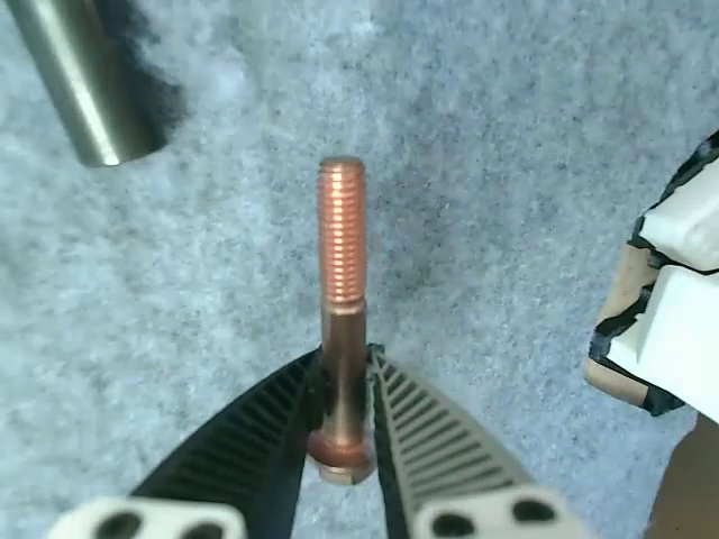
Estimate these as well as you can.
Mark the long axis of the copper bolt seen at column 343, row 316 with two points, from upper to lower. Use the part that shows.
column 341, row 158 and column 346, row 483

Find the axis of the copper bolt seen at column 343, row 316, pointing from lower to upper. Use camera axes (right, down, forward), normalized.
[0.00, -0.95, -0.31]

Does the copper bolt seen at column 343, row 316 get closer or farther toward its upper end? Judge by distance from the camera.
Closer.

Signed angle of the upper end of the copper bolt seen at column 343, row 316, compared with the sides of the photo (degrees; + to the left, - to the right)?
1

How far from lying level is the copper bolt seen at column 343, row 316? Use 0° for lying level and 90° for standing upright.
9°.

